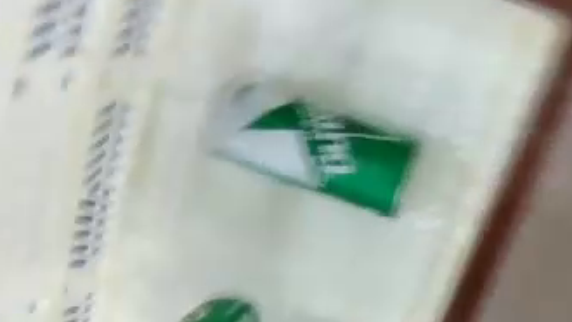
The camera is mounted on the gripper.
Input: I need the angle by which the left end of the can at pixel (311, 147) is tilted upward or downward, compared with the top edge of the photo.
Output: 21° upward
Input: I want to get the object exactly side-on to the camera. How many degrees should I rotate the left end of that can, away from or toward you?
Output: turn it 14° toward me
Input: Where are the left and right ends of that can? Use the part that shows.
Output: (215, 110) and (407, 183)
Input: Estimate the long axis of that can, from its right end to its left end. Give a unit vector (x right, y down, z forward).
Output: [-0.90, -0.35, 0.26]
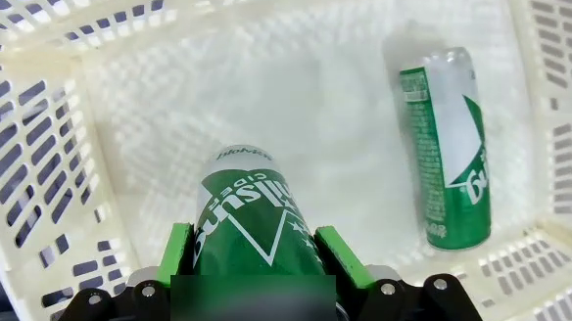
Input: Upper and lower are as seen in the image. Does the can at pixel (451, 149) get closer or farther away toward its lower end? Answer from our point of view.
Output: farther away
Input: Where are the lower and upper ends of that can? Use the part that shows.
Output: (459, 249) and (433, 51)
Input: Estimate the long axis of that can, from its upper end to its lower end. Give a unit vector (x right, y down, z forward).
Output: [0.22, 0.96, 0.18]
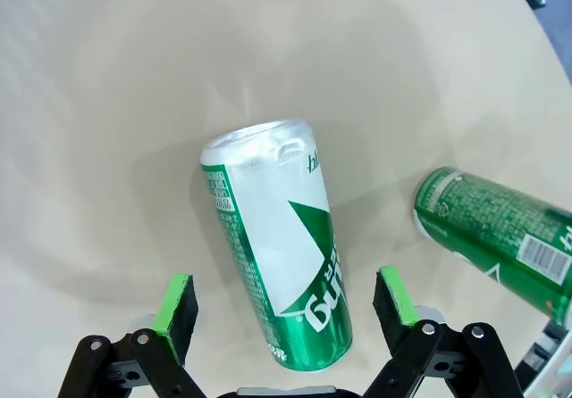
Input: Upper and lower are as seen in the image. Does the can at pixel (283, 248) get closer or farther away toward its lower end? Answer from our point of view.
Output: farther away
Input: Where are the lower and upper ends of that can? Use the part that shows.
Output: (320, 369) and (248, 127)
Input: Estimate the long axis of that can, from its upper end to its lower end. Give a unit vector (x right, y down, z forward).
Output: [0.25, 0.92, 0.32]
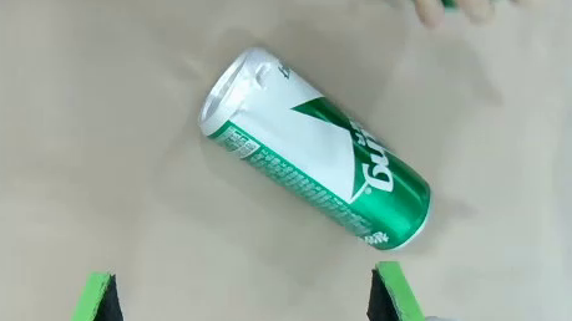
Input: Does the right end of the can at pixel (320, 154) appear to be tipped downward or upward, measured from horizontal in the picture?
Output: downward
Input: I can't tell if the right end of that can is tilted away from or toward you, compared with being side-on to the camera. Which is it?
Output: away from me
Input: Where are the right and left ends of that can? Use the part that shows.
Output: (418, 234) and (220, 76)
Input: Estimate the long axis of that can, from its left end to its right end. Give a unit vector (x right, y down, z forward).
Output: [0.75, 0.57, 0.35]
